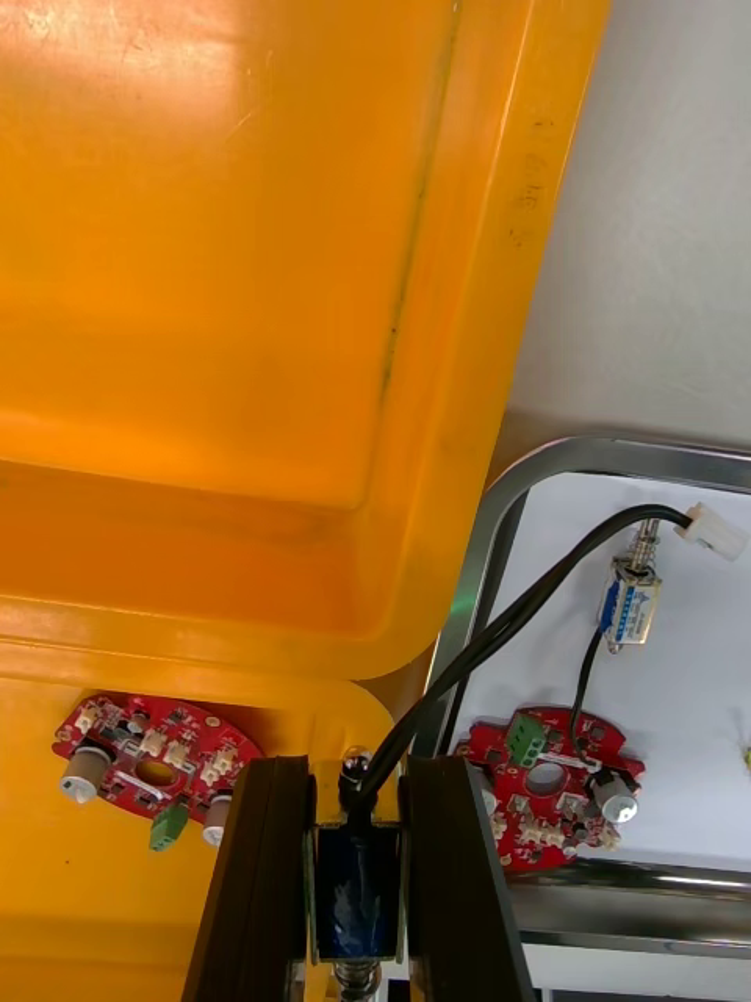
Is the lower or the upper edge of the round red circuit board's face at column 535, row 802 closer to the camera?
The upper edge.

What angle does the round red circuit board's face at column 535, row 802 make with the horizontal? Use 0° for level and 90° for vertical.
8 degrees.

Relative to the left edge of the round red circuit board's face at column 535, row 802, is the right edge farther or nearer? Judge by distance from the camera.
Farther.

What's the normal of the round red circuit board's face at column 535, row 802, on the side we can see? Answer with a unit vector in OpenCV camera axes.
x=0.07, y=0.31, z=-0.95

